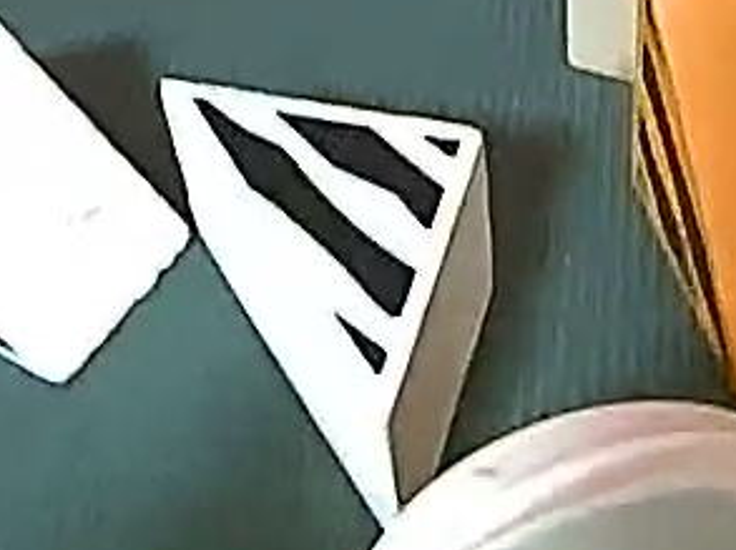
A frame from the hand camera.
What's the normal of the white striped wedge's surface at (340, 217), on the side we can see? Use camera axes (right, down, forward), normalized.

x=-0.10, y=-0.59, z=-0.80

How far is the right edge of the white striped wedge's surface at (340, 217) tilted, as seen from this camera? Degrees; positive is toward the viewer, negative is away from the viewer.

8

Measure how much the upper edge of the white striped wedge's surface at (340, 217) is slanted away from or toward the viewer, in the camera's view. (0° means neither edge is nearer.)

39° away from the viewer

